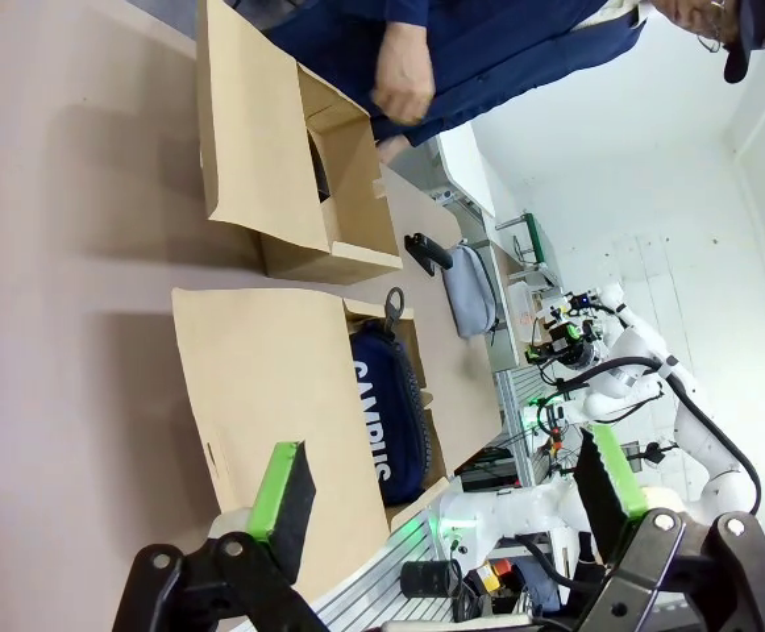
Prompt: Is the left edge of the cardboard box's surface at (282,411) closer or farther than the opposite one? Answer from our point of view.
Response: closer

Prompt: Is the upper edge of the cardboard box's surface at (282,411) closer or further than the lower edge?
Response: further

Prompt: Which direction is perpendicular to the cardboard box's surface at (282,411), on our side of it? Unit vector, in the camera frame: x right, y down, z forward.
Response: x=0.85, y=-0.26, z=-0.46

